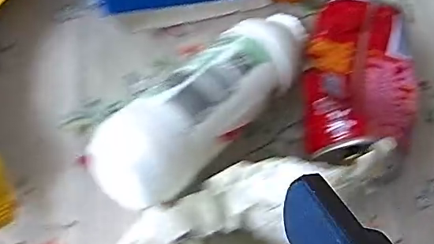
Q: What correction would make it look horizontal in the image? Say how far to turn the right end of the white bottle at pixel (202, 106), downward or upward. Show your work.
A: Ends: right (300, 21); left (100, 187)
Result: Turn it 40° down.
